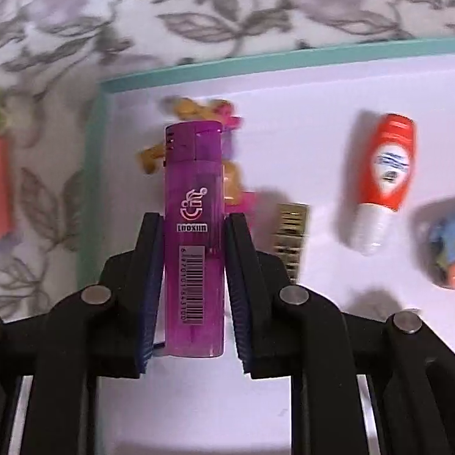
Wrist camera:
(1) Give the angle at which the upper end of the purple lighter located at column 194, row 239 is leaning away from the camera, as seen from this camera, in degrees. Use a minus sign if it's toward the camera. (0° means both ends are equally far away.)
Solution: 1
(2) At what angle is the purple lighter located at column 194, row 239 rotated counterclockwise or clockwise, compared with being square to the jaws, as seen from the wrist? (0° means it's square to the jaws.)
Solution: 2 deg counterclockwise
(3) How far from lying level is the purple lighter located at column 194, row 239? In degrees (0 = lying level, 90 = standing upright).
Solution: 8 deg
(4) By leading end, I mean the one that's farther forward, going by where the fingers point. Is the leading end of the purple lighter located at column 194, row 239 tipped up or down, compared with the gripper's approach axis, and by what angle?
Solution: 57 deg up
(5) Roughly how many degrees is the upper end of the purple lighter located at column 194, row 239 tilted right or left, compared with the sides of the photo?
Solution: 1 deg left
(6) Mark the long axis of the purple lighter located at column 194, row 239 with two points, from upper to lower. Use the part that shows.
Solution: column 191, row 120 and column 197, row 357
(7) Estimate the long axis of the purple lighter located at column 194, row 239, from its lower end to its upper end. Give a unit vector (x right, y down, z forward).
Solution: x=-0.04, y=-1.00, z=0.04
